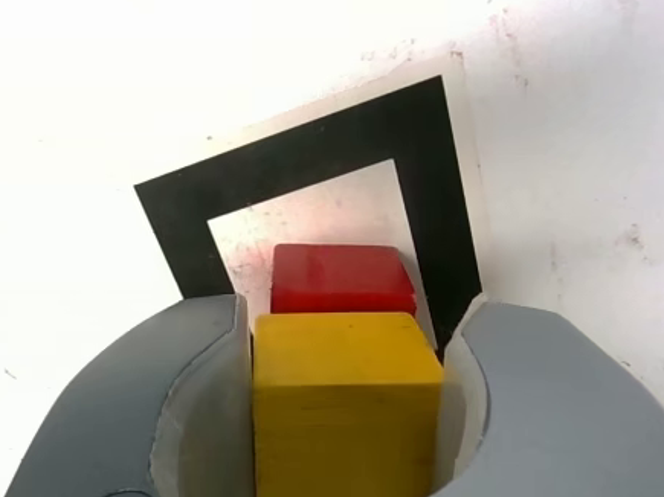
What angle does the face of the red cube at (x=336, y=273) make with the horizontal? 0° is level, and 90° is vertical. 90°.
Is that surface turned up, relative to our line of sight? Yes.
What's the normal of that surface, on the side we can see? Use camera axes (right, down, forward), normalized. (0.04, -0.94, -0.34)
